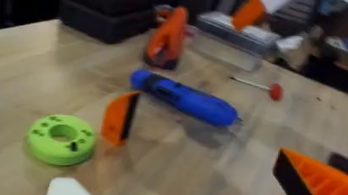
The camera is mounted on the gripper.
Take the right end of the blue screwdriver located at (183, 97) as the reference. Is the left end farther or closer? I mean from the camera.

farther

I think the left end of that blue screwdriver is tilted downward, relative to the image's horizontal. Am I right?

no

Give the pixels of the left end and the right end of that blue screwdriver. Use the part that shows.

(131, 74) and (236, 120)

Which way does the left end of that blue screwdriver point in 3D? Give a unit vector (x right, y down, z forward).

[-0.88, -0.40, 0.25]

